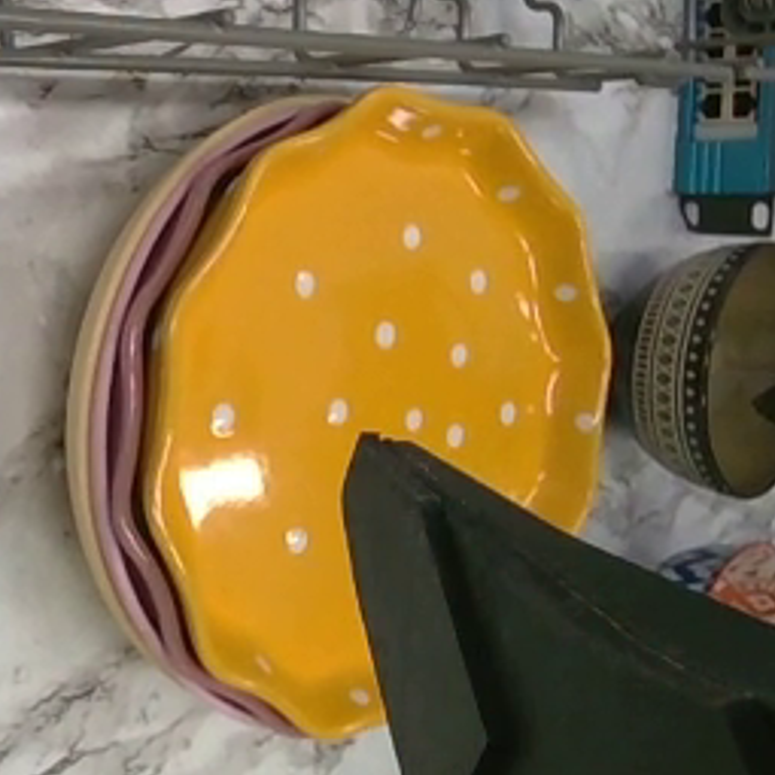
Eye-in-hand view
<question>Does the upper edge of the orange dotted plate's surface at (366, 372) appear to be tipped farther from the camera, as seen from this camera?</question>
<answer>no</answer>
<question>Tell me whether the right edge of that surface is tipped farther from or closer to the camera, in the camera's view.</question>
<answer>farther from the camera</answer>
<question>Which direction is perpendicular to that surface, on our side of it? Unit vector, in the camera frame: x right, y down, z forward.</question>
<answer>(0.73, 0.14, -0.67)</answer>
